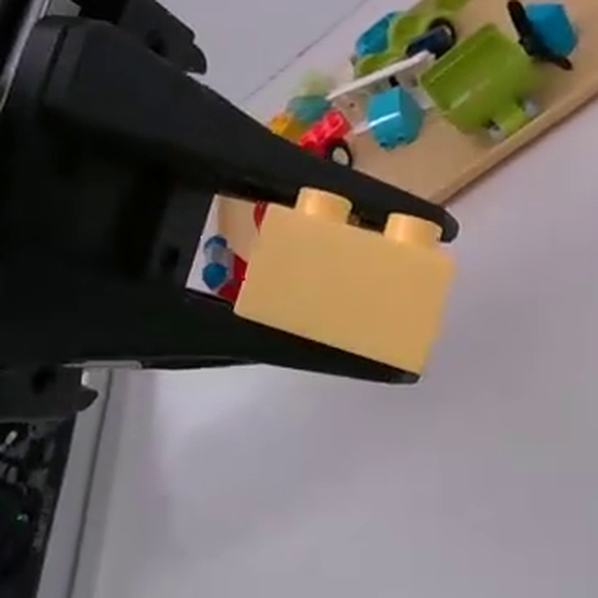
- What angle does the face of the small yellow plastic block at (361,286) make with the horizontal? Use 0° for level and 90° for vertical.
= 51 degrees
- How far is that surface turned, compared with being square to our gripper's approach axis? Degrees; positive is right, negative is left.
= -9
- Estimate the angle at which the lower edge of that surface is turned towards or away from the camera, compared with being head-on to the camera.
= 1 degree away from the camera
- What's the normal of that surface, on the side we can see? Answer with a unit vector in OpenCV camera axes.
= (-0.18, 0.04, -0.98)
